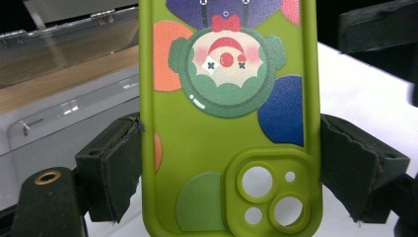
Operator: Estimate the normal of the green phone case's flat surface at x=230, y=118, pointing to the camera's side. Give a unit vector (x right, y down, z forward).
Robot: [-0.02, -0.01, -1.00]
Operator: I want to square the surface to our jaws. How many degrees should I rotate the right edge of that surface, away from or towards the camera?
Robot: turn it 1° away from the camera
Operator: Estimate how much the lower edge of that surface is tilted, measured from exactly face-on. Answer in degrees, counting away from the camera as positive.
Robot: -1
